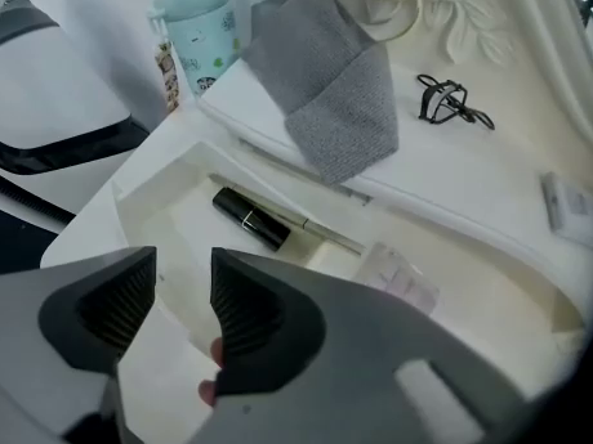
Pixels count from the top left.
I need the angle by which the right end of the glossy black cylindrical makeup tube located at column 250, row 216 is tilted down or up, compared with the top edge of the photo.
35° down
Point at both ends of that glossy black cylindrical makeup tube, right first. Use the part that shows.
column 285, row 240 and column 217, row 192
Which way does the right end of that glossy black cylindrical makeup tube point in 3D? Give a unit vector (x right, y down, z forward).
[0.84, 0.55, 0.05]
